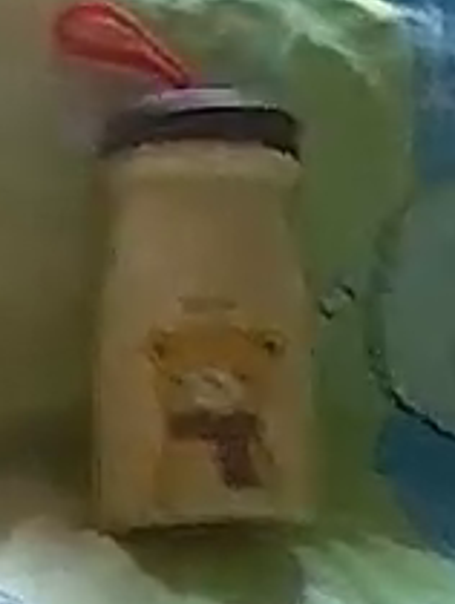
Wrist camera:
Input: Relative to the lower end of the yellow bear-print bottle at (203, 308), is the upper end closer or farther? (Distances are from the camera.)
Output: Farther
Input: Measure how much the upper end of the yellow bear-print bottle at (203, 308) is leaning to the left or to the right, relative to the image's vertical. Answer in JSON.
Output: {"direction": "none", "degrees": 0}
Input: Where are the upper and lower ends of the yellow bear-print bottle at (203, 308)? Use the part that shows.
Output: (204, 91) and (206, 527)
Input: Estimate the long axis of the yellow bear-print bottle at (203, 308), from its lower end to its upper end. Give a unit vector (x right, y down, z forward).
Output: [-0.03, -0.95, 0.32]
